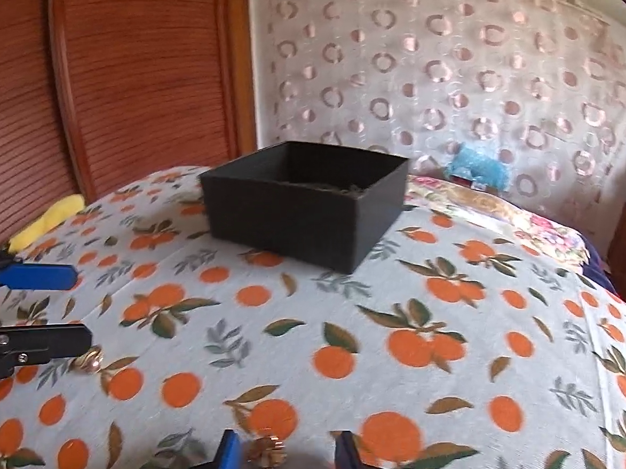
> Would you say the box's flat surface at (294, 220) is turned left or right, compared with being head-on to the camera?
left
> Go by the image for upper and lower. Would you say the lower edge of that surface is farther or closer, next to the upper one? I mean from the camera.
farther
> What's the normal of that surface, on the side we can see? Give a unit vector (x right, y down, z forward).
(-0.47, 0.42, -0.77)
